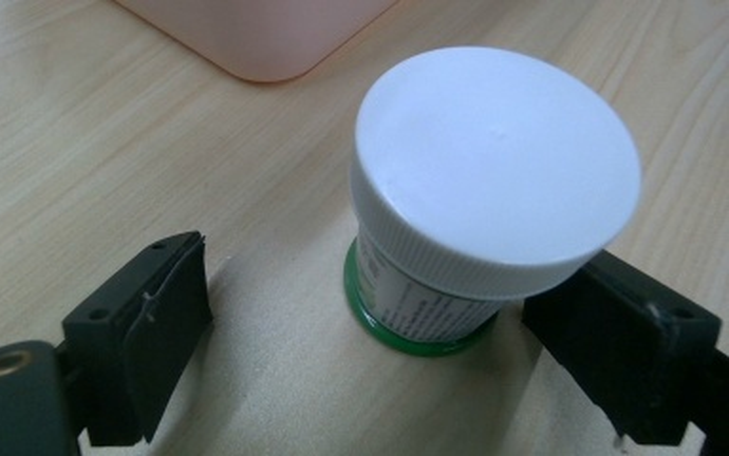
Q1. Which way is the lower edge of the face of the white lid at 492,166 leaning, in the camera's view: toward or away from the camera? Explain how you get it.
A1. Normal (right, down, forward): x=0.09, y=-0.43, z=-0.90
Result: Toward.

